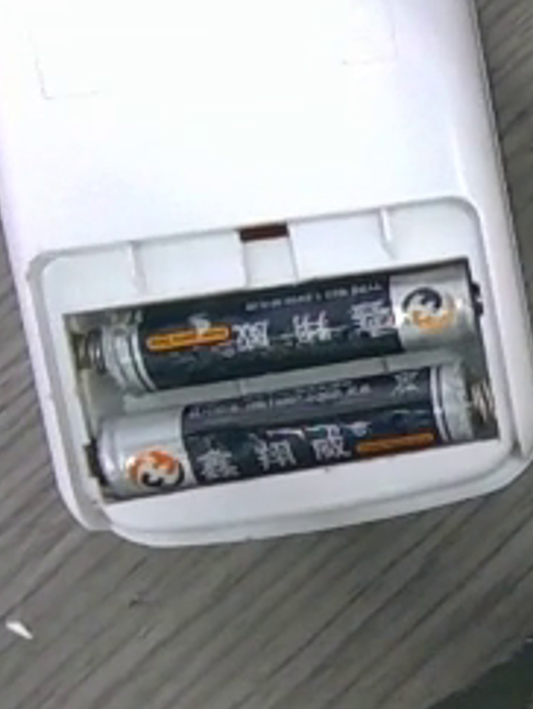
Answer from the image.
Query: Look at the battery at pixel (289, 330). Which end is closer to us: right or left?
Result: the right end
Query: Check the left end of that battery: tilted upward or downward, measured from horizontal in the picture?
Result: downward
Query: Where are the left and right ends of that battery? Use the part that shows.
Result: (79, 365) and (476, 299)
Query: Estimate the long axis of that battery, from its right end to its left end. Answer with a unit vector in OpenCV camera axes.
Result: x=-0.95, y=0.19, z=0.26
